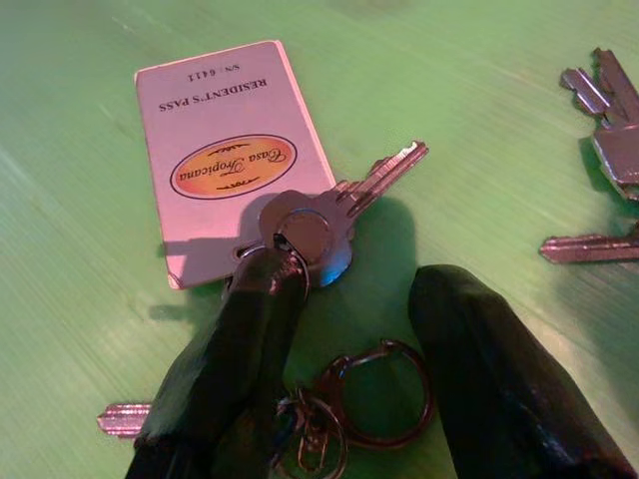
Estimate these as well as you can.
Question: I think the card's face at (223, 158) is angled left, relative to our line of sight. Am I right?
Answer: Yes.

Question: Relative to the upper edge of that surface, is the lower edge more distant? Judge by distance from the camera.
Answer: No.

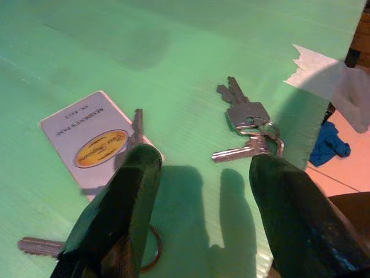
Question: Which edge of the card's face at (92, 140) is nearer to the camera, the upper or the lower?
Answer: Lower.

